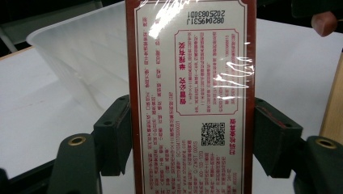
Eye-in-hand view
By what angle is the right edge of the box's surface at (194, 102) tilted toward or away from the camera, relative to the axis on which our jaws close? 1° toward
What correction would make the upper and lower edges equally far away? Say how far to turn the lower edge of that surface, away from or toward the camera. turn it 7° toward the camera
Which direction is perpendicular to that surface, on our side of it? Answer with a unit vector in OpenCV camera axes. x=-0.02, y=0.08, z=-1.00
